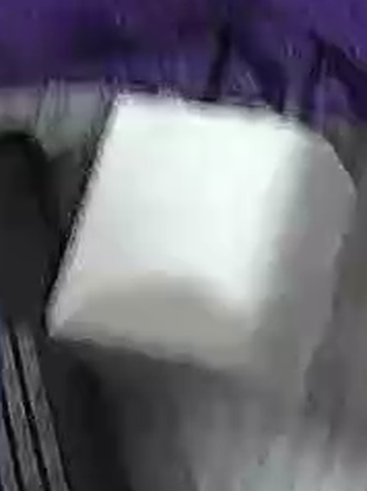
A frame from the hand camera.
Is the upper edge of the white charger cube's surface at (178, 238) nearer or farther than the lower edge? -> farther
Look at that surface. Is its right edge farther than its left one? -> no
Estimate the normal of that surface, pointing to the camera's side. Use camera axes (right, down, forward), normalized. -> x=-0.38, y=-0.29, z=-0.88
